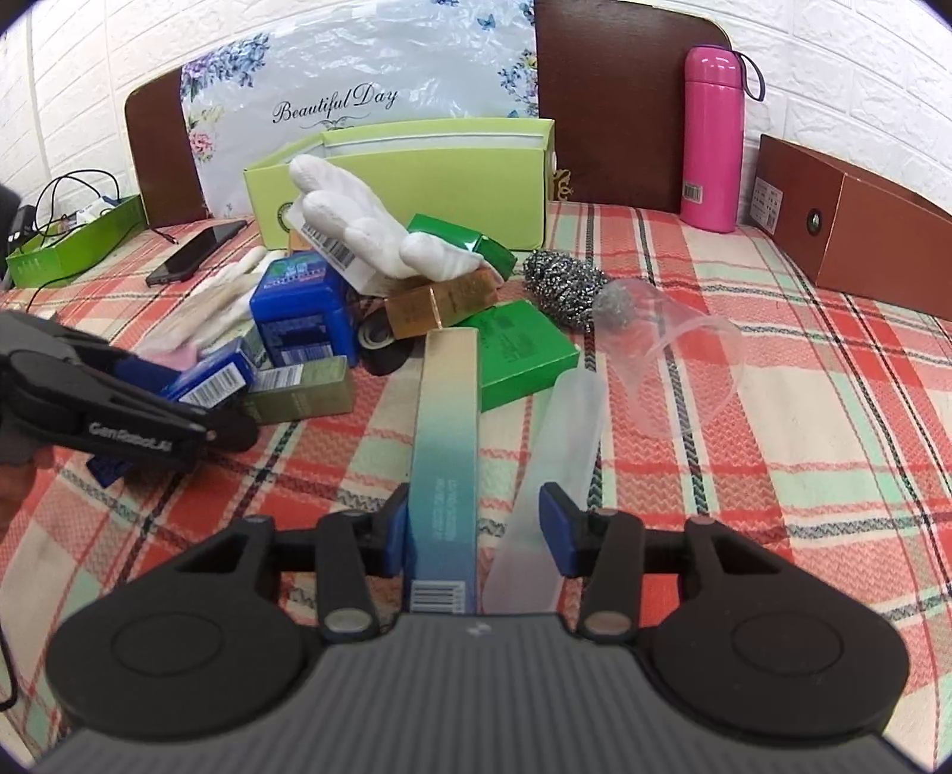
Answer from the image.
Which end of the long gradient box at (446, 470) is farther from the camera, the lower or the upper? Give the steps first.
Ends: lower (441, 613); upper (453, 327)
Axis, upper to lower (right, down, forward): x=0.00, y=0.77, z=-0.64
Result: Upper
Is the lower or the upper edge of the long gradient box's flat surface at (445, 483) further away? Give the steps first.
Normal (right, down, forward): x=-0.01, y=-0.64, z=-0.77
Result: Upper
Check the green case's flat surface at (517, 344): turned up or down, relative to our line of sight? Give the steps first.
Normal (right, down, forward): x=-0.03, y=-0.70, z=-0.71
Result: Up
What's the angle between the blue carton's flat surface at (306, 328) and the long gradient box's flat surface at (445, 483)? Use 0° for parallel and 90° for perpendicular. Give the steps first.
Normal (right, down, forward): x=0.13, y=0.65, z=-0.75
Other normal: x=-0.01, y=-0.64, z=-0.77
Result: 81 deg
